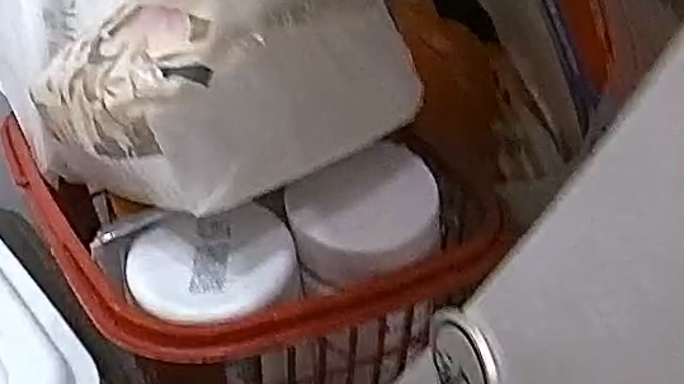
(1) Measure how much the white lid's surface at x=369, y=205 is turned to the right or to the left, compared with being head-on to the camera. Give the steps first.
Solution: Normal (right, down, forward): x=0.01, y=-0.66, z=-0.75
Result: right by 3°
